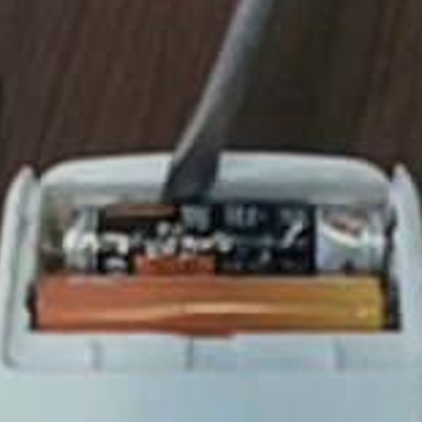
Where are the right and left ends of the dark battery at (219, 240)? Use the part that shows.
(388, 240) and (50, 241)

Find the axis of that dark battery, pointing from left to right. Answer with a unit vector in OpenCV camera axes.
(1.00, 0.00, -0.01)

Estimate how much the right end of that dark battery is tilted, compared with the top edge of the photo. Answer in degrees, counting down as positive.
0

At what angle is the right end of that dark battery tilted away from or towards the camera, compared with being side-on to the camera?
0°.

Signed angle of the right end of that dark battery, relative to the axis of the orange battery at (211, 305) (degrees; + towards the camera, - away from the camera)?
2

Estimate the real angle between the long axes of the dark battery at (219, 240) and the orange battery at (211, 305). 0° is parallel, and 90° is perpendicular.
2°.

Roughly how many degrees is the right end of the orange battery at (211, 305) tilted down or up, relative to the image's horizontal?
1° up.

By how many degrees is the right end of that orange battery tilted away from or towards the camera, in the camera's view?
1° away from the camera.

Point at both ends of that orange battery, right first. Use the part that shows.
(385, 303) and (36, 306)

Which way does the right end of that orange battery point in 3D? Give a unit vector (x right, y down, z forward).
(1.00, -0.01, 0.02)

